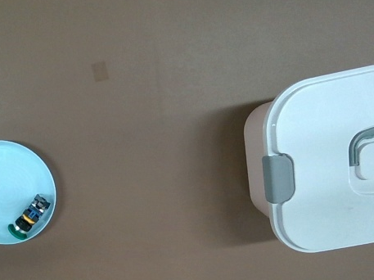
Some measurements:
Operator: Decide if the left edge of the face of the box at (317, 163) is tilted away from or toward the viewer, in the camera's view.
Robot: toward the viewer
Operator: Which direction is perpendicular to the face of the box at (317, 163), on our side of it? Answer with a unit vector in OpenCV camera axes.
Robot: [0.24, 0.03, -0.97]
